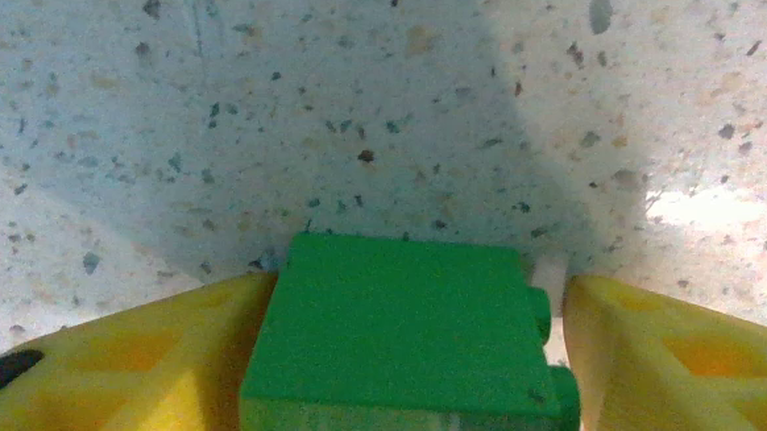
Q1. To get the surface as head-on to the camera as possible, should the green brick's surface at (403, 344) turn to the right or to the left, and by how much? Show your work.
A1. Normal (right, down, forward): (0.05, -0.82, -0.57)
Result: turn it to the left by 5°

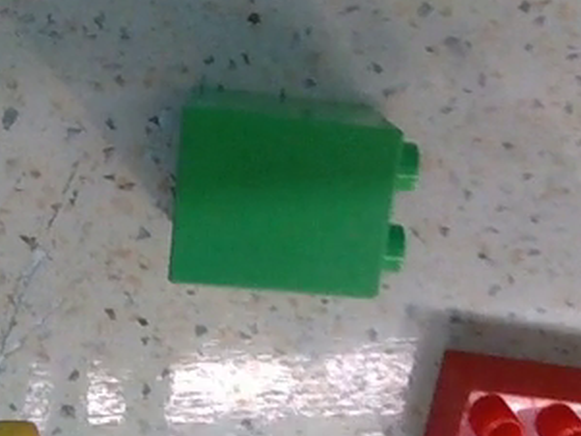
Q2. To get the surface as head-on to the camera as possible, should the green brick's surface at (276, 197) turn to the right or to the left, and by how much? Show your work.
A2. Normal (right, down, forward): (0.07, 0.27, -0.96)
Result: turn it to the left by 3°

